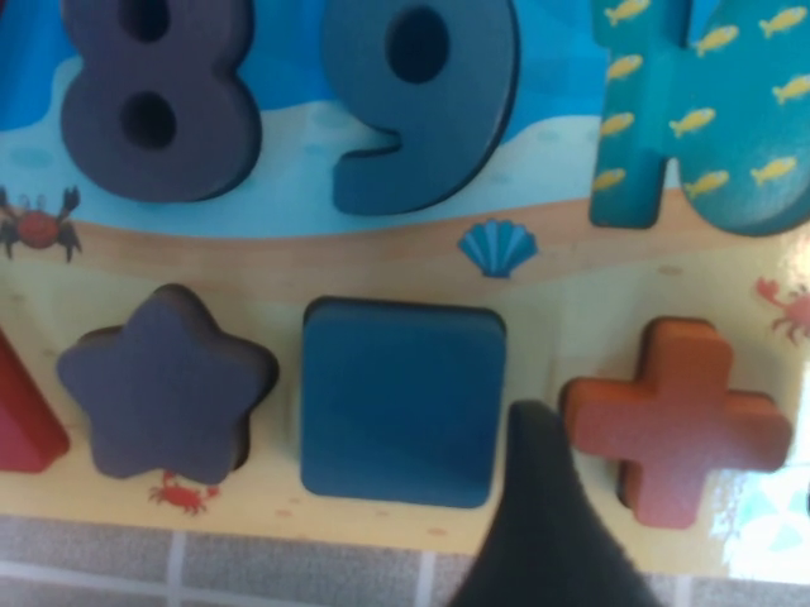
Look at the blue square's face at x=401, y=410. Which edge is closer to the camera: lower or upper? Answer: Upper
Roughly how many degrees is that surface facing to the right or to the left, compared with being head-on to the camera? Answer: Left by 3°
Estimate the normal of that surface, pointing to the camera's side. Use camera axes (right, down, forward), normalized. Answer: [-0.04, 0.21, -0.98]
